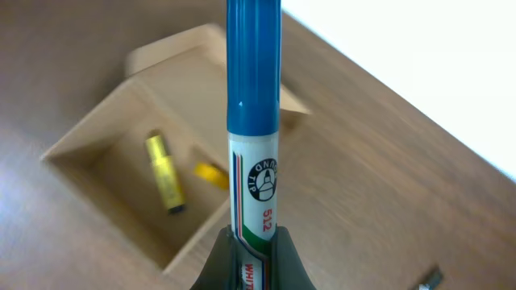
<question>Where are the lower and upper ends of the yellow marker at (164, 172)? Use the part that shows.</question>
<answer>(177, 212) and (151, 132)</answer>
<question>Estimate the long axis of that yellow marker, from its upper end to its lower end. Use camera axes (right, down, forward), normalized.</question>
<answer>[0.34, 0.93, -0.11]</answer>
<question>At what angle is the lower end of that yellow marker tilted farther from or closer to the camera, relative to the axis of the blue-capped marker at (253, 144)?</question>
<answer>26° closer to the camera</answer>
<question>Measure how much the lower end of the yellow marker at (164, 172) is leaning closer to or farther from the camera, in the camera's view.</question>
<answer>7° closer to the camera</answer>
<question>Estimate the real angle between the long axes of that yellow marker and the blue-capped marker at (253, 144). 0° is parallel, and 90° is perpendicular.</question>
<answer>28°</answer>
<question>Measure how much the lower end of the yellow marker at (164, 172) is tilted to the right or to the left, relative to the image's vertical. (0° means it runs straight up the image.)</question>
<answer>18° to the right</answer>
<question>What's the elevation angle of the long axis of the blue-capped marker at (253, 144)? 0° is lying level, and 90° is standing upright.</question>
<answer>23°</answer>
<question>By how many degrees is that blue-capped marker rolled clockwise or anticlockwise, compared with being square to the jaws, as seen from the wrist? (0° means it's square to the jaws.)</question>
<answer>1° anticlockwise</answer>
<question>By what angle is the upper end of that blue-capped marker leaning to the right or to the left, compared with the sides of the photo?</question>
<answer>1° to the left</answer>
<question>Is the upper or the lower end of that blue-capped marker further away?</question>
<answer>the lower end</answer>
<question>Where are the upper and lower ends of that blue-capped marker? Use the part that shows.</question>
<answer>(251, 0) and (255, 289)</answer>
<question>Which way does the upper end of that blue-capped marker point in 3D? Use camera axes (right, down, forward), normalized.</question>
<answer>[-0.01, -0.97, -0.24]</answer>
